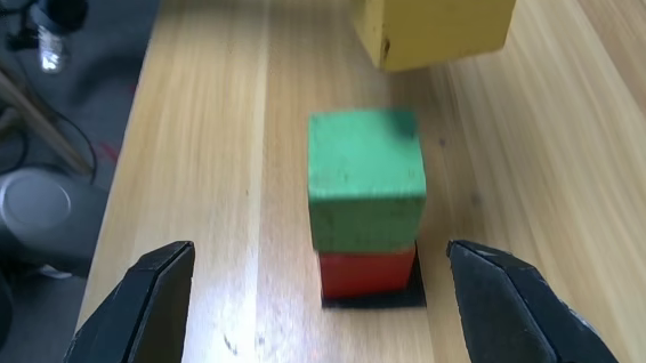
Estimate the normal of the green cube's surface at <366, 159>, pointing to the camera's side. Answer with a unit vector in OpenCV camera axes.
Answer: (-0.01, -0.63, -0.78)
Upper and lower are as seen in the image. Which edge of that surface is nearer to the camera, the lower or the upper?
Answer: lower
